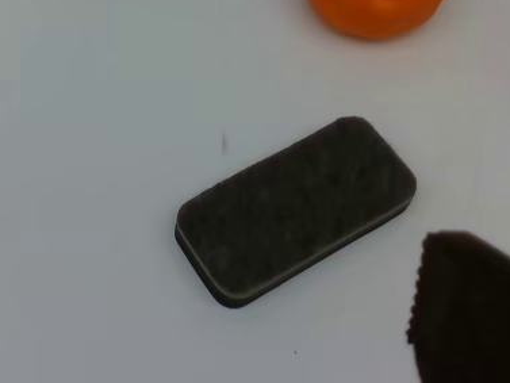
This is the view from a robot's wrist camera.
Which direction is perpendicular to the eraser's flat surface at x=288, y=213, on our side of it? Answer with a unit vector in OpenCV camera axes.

[0.16, -0.42, -0.89]

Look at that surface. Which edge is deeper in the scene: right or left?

Right

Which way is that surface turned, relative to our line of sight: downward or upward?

Up

